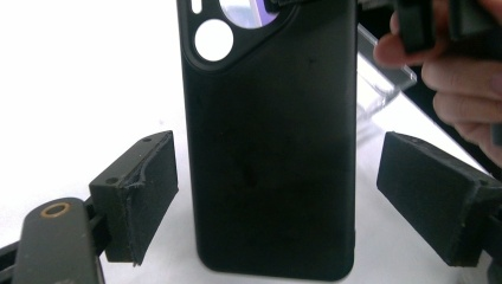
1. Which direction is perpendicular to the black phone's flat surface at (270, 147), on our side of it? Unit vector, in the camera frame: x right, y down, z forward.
[-0.16, 0.14, -0.98]
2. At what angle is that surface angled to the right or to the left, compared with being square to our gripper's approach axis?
left by 10°
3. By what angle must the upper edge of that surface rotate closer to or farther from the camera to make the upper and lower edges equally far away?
turn it farther from the camera by 9°
